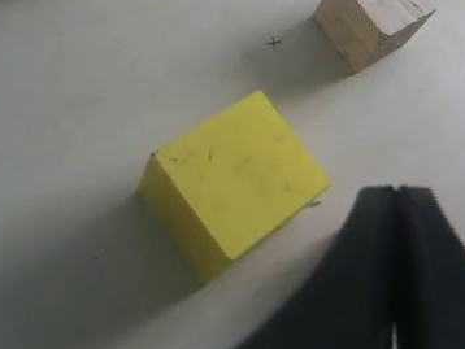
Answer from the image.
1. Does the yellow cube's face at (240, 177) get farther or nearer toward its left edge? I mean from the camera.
nearer
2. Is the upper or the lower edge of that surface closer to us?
lower
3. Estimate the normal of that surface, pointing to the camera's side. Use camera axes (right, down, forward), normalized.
(0.21, -0.31, -0.93)
